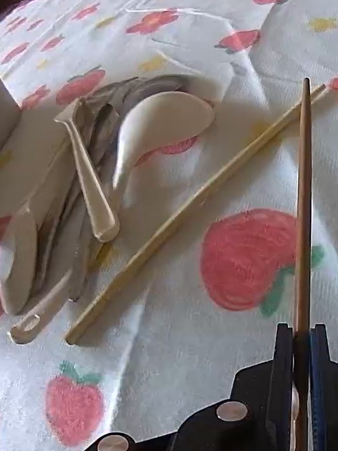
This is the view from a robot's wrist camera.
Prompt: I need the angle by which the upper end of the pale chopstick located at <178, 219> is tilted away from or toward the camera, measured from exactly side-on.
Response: Away by 13°

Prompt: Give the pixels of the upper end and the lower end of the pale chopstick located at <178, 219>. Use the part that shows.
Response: <301, 105> and <66, 341>

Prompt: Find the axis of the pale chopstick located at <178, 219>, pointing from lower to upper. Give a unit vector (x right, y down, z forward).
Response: [0.70, -0.70, 0.16]

